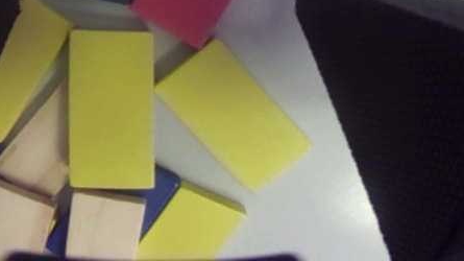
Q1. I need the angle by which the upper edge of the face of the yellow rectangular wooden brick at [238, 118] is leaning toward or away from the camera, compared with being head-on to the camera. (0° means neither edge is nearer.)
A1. Toward the camera by 19°.

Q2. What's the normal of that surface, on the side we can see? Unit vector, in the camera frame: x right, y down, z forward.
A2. [0.08, 0.34, -0.94]

